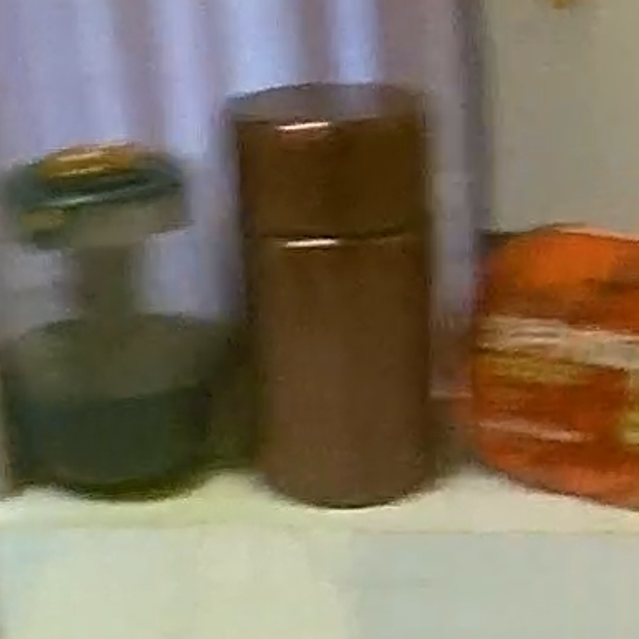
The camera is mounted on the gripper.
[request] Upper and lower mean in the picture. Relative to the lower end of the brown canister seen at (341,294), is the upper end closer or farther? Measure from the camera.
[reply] Closer
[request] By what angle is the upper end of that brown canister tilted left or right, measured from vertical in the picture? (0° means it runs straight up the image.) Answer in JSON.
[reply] {"direction": "left", "degrees": 5}
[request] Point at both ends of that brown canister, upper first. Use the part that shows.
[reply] (318,84) and (354,505)
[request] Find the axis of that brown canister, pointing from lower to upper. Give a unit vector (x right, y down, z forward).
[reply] (-0.07, -0.95, -0.29)
